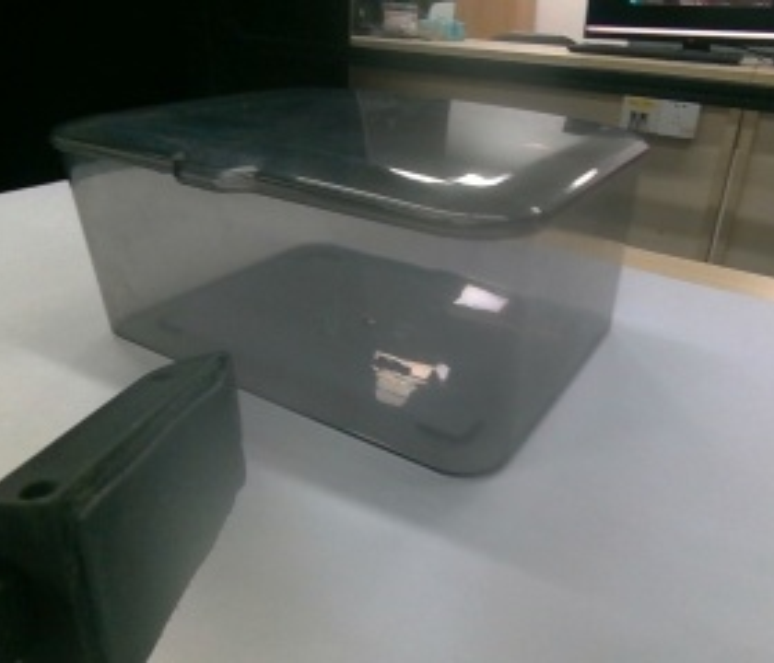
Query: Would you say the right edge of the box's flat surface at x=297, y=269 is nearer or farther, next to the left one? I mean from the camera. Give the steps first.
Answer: Normal (right, down, forward): [-0.57, 0.43, -0.70]
Result: Nearer
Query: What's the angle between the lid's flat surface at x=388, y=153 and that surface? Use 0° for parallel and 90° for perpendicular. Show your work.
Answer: Normal (right, down, forward): [-0.03, -0.87, -0.50]
Other normal: [-0.57, 0.43, -0.70]
Result: 89 deg
